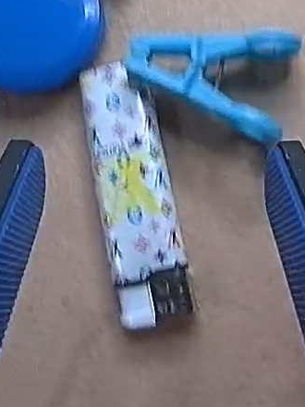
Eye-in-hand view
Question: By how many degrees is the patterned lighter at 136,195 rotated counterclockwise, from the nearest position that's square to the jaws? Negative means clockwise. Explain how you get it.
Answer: Ends: upper 114,62; lower 161,326
Axis, lower to upper (right, down, forward): [-0.18, -0.98, 0.08]
Fingers: [0.00, -0.57, 0.82]
Result: 13

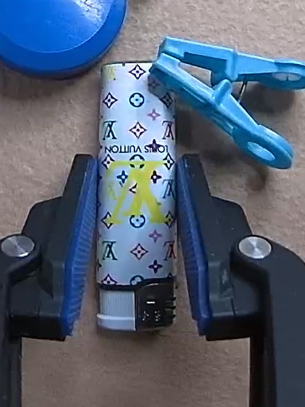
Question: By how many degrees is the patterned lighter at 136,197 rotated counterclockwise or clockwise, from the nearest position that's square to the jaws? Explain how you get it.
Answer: Ends: upper 138,62; lower 134,329
Axis, lower to upper (right, down, forward): [0.01, -1.00, -0.04]
Fingers: [-0.04, -0.57, 0.82]
Result: CW by 1°

